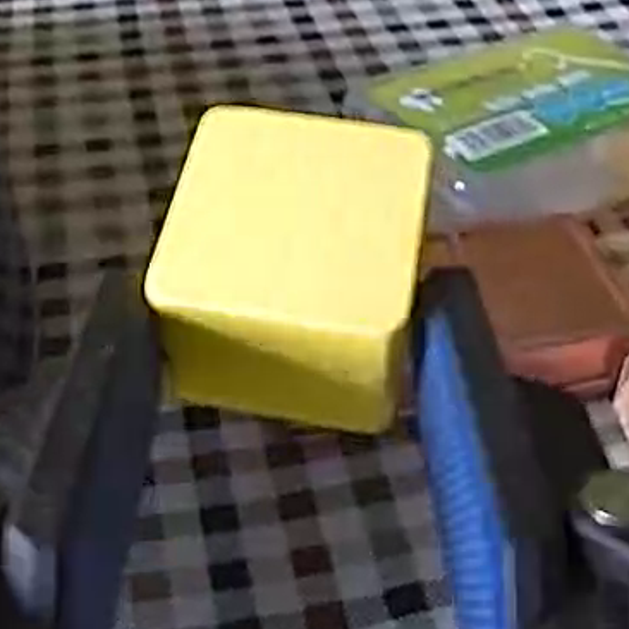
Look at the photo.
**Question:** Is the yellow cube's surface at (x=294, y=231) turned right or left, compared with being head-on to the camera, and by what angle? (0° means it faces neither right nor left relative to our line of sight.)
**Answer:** 1 degree left

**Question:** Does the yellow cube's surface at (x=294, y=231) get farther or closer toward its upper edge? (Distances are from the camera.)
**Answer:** Farther

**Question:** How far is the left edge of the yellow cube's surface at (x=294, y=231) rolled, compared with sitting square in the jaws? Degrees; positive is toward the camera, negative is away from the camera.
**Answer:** -2

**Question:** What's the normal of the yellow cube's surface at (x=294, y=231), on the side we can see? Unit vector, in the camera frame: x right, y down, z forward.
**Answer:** (0.00, -0.50, -0.87)

